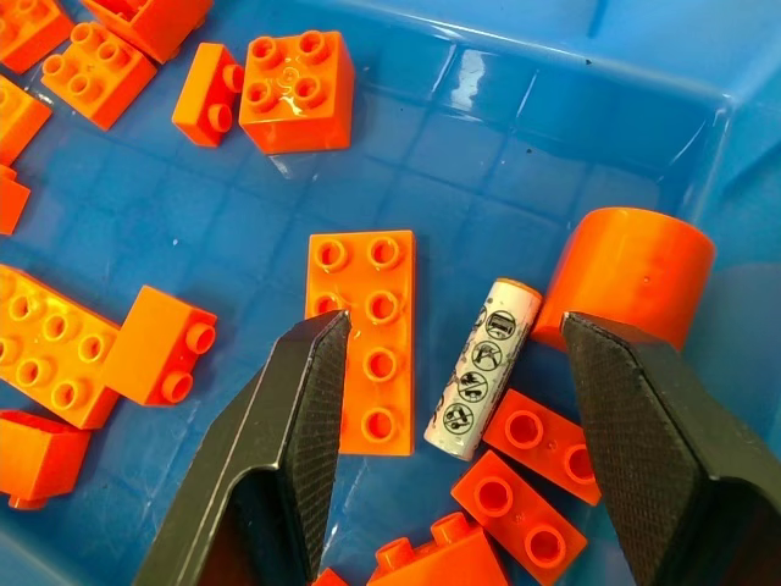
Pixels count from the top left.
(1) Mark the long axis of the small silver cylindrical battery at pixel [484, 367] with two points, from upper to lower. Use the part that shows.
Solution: [521, 283] and [447, 452]
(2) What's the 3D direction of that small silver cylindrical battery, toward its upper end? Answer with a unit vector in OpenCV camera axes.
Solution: (0.42, -0.90, 0.10)
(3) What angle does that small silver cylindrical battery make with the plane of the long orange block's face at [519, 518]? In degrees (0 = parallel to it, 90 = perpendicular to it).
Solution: 2°
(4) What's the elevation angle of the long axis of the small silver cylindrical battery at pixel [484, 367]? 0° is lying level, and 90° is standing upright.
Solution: 2°
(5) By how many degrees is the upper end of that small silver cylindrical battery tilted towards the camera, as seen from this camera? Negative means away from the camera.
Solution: -3
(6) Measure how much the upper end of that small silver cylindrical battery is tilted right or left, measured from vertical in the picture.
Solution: 23° right
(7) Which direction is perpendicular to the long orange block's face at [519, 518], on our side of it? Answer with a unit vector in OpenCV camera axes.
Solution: (-0.16, -0.22, -0.96)
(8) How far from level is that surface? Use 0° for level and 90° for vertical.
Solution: 1°
